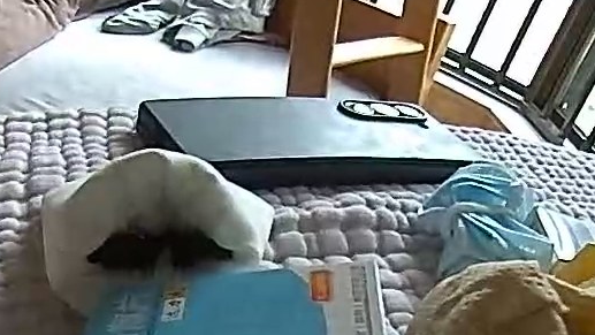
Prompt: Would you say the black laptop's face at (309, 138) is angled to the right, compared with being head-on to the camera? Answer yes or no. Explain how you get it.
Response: Normal (right, down, forward): x=0.23, y=-0.87, z=-0.44
Result: Yes

